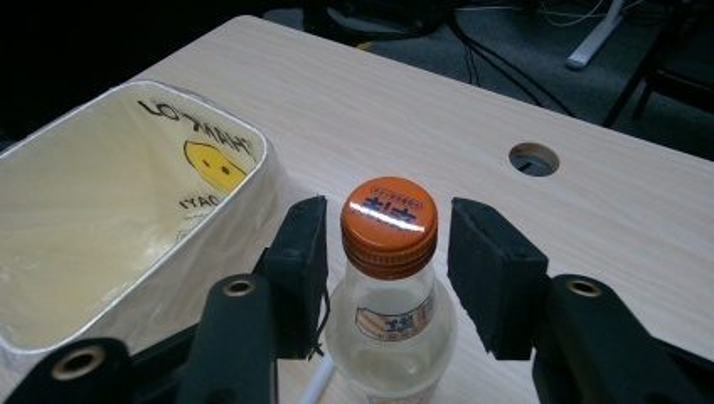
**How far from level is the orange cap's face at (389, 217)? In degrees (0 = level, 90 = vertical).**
4°

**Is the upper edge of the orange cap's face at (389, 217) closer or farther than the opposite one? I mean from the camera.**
farther

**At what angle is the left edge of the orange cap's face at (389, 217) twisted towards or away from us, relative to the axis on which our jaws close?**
away from us by 2°

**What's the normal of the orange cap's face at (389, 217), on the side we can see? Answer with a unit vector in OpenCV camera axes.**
[-0.03, -0.63, -0.77]

